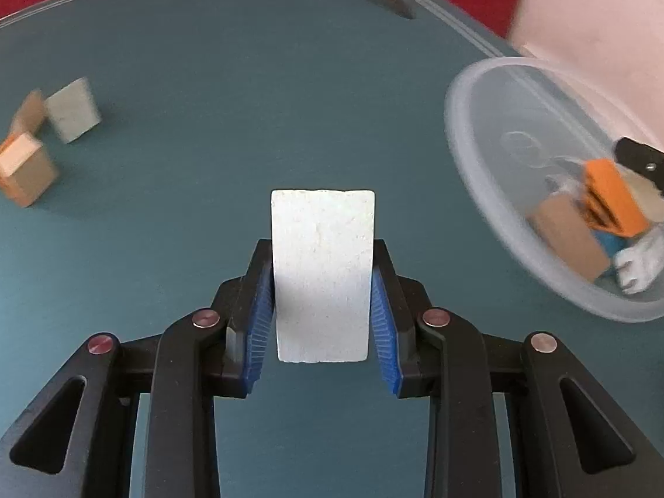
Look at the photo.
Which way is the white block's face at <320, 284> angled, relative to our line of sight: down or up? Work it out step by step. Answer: Normal (right, down, forward): x=0.03, y=0.35, z=-0.94
Result: down
